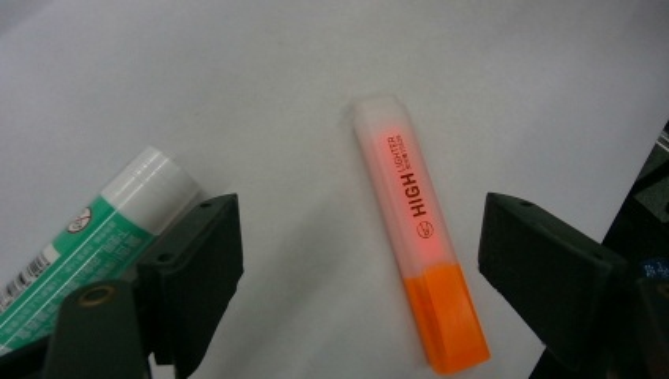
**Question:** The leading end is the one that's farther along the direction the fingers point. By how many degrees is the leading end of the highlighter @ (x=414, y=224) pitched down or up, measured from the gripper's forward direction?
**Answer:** up by 61°

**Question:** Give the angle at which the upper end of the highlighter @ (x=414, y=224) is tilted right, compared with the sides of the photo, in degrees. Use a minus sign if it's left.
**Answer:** -17

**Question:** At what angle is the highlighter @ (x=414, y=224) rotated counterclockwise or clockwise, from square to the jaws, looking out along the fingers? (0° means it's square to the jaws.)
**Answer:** counterclockwise by 17°

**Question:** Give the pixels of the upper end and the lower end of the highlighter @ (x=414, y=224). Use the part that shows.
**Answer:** (x=374, y=94) and (x=459, y=372)

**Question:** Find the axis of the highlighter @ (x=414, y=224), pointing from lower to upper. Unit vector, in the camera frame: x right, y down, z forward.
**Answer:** (-0.25, -0.95, 0.19)

